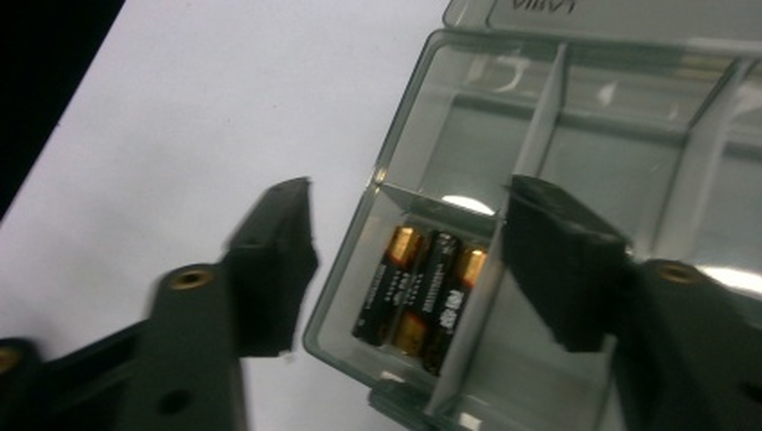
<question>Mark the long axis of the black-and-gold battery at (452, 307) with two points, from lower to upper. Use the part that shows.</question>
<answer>(426, 370) and (476, 246)</answer>
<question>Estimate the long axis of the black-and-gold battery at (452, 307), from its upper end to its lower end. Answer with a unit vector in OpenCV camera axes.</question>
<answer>x=-0.41, y=0.90, z=-0.14</answer>
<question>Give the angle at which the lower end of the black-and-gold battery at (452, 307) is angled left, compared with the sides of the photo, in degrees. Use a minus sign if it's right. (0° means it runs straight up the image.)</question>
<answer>22</answer>
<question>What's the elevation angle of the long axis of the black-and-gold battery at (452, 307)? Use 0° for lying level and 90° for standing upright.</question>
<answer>2 degrees</answer>
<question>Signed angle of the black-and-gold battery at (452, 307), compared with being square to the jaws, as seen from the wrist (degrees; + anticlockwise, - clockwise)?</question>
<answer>-26</answer>
